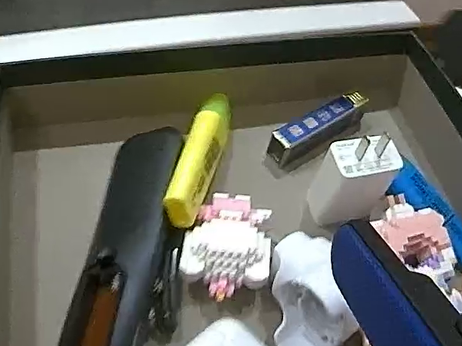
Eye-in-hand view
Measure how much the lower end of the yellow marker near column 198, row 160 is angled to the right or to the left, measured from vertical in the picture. 21° left
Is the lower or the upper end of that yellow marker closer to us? Lower
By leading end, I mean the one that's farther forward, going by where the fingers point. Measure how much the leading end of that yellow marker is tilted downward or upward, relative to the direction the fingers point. 21° up
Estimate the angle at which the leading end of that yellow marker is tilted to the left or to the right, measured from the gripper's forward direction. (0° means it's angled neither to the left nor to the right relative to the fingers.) 22° right
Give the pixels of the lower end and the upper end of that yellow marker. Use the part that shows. column 172, row 225 and column 222, row 94
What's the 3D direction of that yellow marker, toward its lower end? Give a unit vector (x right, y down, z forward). x=-0.20, y=0.68, z=-0.71
